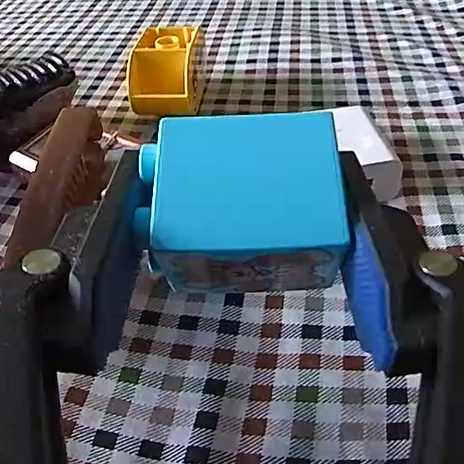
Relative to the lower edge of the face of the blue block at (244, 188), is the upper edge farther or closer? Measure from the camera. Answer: Farther.
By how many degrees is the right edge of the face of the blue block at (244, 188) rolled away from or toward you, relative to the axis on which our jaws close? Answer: 3° toward me.
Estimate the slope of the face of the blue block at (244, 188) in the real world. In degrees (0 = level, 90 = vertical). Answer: 21°.
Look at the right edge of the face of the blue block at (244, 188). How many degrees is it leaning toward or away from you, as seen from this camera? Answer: 2° toward me.
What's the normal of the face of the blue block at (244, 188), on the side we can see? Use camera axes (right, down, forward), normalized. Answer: [-0.06, -0.39, -0.92]
